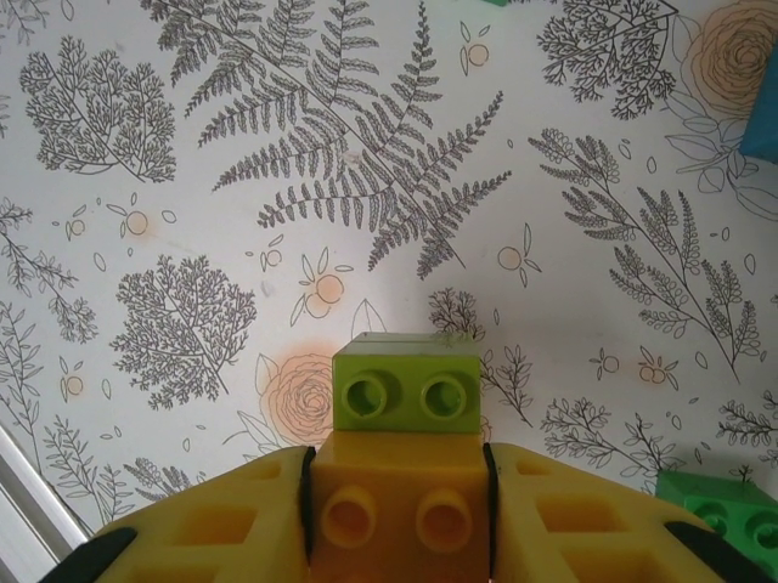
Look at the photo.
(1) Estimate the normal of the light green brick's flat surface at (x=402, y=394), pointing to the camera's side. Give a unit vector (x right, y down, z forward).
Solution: (-0.08, -0.02, -1.00)
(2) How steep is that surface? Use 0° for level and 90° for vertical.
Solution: 5 degrees.
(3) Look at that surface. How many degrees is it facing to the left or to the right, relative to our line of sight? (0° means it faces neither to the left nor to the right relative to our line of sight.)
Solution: Left by 3 degrees.
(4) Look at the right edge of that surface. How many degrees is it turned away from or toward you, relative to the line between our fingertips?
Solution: Toward by 4 degrees.
